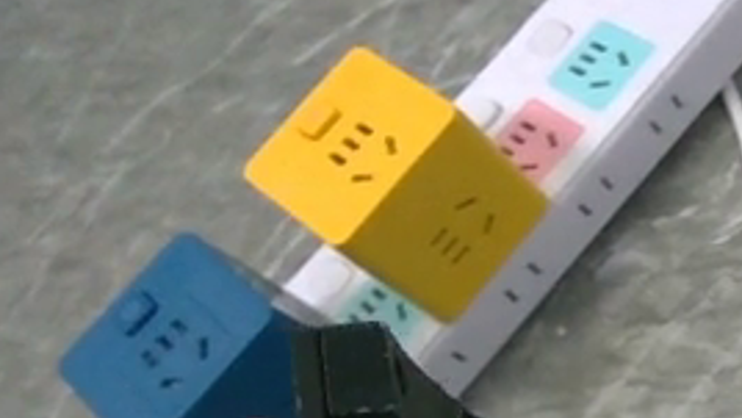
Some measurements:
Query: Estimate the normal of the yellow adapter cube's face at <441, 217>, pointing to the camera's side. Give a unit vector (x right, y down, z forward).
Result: (0.48, 0.41, -0.78)
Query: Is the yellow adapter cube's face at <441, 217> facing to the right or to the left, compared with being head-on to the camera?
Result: right
